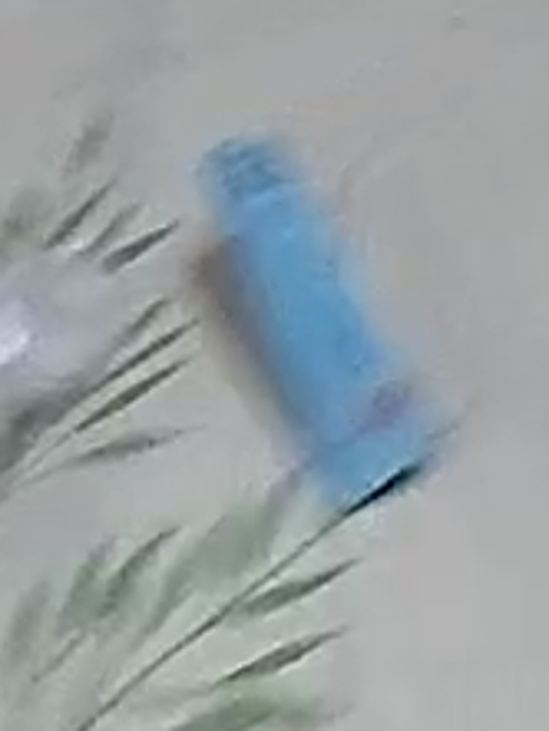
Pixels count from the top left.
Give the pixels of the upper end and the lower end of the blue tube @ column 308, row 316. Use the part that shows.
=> column 234, row 136 and column 390, row 491
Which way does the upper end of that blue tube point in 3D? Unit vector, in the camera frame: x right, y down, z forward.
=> [-0.27, -0.63, 0.73]
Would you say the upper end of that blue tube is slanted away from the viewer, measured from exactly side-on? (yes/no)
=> yes
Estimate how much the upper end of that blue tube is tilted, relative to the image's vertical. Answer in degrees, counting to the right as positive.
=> -24
